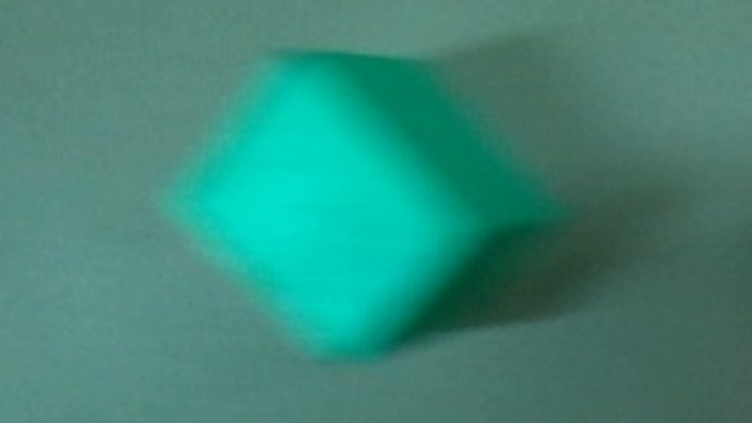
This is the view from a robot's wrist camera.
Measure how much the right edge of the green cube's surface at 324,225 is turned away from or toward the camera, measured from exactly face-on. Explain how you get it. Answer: Normal (right, down, forward): [-0.51, 0.12, -0.86]
Result: toward the camera by 33 degrees
